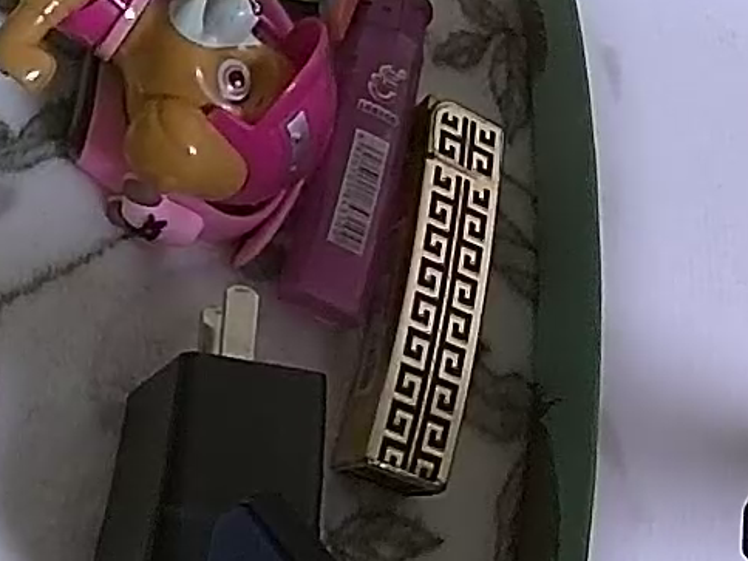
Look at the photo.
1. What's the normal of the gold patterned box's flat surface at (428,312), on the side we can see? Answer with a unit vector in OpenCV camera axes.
x=0.47, y=-0.25, z=-0.85
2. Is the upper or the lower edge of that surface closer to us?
Lower
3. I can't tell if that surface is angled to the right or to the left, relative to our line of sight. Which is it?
Right
